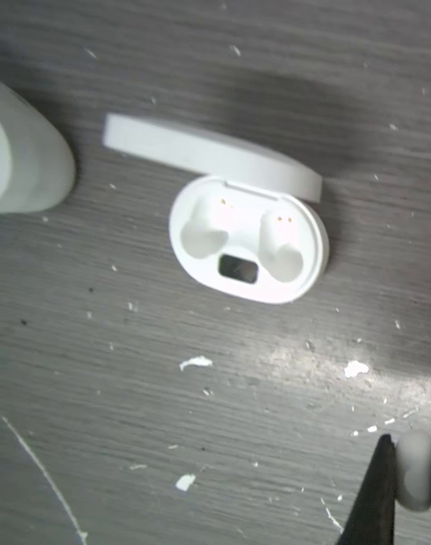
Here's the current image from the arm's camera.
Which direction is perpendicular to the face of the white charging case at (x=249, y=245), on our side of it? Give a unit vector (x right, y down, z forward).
x=-0.60, y=0.19, z=-0.77
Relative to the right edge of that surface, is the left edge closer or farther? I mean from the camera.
Farther.
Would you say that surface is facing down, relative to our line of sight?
Yes.
